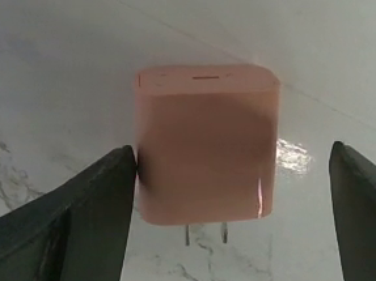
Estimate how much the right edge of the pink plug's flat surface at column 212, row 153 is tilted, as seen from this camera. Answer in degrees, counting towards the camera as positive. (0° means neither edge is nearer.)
-8
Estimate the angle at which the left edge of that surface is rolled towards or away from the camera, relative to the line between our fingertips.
10° towards the camera
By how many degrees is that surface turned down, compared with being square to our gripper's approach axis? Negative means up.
-33
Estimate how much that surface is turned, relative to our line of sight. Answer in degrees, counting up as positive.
-24
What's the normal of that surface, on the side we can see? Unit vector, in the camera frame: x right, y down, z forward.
[0.08, 0.37, -0.92]
